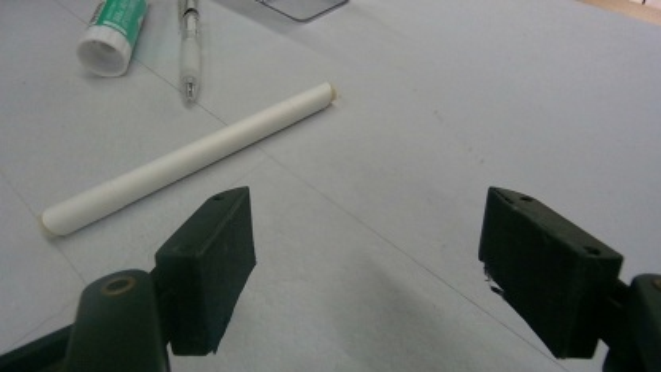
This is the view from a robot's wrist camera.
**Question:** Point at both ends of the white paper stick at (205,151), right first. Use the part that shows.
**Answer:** (334,90) and (45,227)

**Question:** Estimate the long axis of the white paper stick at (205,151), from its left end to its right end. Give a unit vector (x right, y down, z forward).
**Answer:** [0.79, -0.48, 0.39]

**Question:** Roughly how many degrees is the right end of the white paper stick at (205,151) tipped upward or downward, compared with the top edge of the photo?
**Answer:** 25 deg up

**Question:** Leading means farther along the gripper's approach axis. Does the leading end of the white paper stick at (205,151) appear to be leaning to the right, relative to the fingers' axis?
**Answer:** yes

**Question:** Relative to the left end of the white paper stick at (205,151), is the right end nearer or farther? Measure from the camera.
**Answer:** farther

